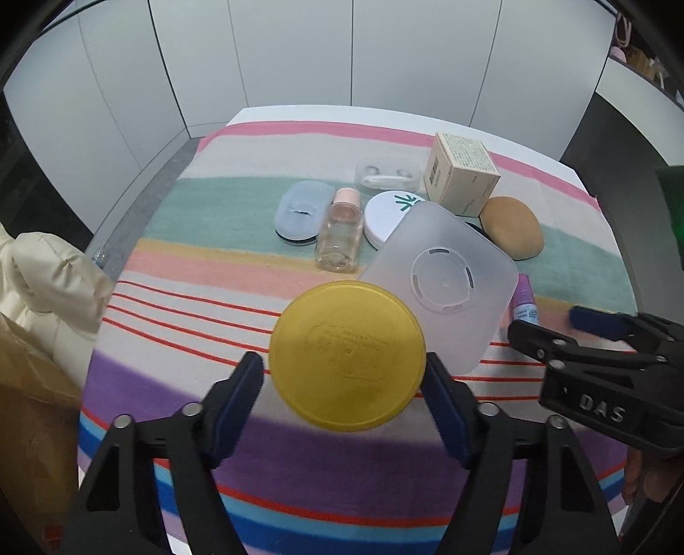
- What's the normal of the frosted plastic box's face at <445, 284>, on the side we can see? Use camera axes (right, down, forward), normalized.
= [-0.02, -0.26, -0.97]
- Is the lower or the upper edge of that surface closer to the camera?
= Lower
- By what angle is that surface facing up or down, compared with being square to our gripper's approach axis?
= 28° up
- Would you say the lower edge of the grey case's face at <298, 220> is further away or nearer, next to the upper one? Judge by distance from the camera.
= Nearer
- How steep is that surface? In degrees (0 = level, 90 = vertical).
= 12°
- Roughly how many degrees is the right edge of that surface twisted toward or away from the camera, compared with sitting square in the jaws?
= 2° toward
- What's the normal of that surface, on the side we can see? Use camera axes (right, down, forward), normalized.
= [-0.01, -0.28, -0.96]
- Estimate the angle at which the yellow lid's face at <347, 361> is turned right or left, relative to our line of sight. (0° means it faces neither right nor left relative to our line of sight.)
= 1° right
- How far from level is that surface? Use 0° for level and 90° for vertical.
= 4°
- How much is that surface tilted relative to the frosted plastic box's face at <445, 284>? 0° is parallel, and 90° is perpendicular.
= 10°
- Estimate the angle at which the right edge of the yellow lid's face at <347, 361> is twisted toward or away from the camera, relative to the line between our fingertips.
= 1° toward
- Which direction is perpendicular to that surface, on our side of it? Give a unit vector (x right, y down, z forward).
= [0.00, -0.42, -0.91]
